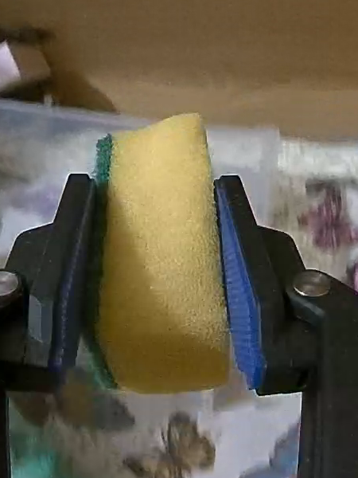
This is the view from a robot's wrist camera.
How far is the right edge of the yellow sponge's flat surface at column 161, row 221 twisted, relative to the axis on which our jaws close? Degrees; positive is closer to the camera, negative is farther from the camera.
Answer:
10
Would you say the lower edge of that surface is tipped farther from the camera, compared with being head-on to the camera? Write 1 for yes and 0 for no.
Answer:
0
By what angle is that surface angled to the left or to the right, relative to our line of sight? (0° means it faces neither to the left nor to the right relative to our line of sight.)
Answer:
to the left by 11°
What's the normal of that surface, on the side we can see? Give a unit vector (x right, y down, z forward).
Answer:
(-0.12, -0.57, -0.82)
